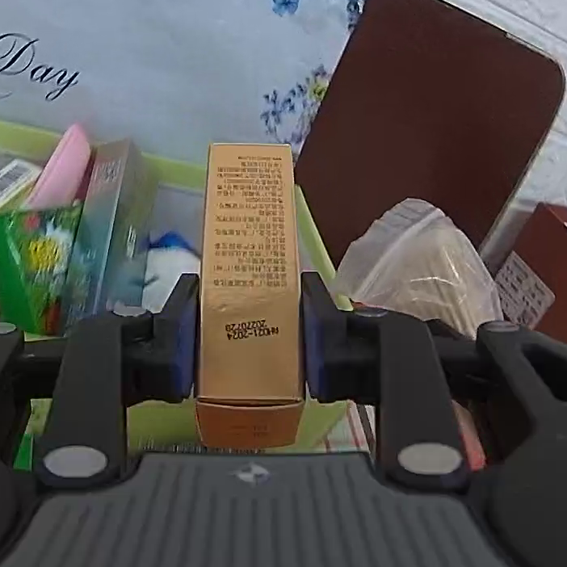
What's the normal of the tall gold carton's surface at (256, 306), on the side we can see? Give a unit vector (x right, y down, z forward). x=0.04, y=-0.58, z=-0.81
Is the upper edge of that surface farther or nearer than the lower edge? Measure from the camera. Farther
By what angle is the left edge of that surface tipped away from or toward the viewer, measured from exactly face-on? Toward by 1°
